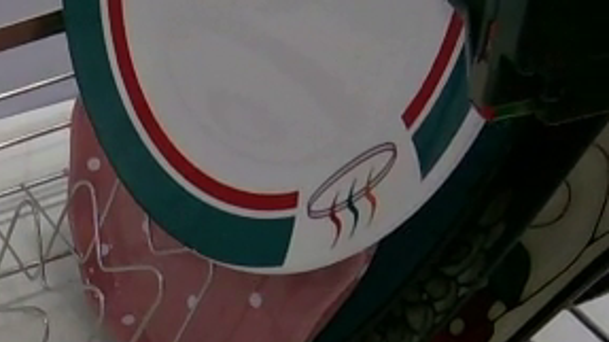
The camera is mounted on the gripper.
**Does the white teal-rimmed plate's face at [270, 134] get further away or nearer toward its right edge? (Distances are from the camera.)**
Nearer.

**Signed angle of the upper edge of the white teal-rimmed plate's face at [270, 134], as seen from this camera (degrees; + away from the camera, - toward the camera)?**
4

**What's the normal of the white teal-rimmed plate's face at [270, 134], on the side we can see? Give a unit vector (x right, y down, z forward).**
(-0.59, -0.03, -0.81)

